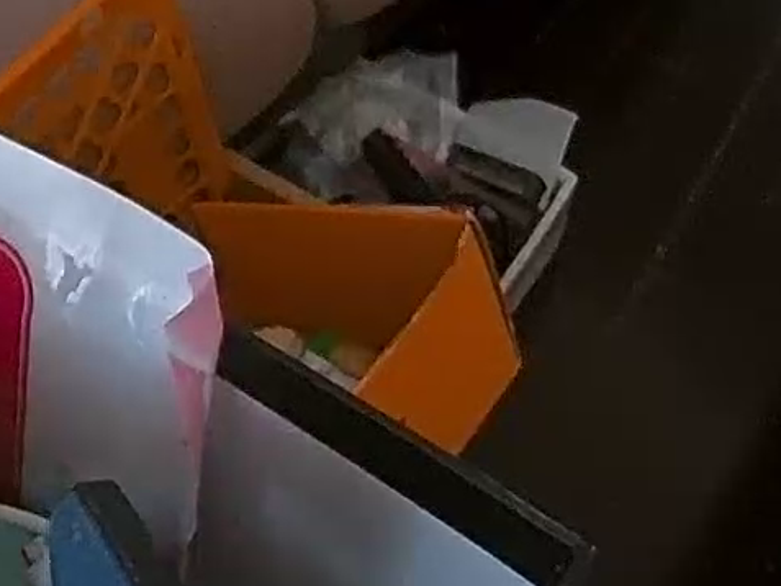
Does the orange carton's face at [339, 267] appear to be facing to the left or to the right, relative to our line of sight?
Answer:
Left
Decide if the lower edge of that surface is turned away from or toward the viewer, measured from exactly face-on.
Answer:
Away
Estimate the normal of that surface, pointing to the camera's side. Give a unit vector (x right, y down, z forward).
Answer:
(-0.57, 0.45, -0.68)
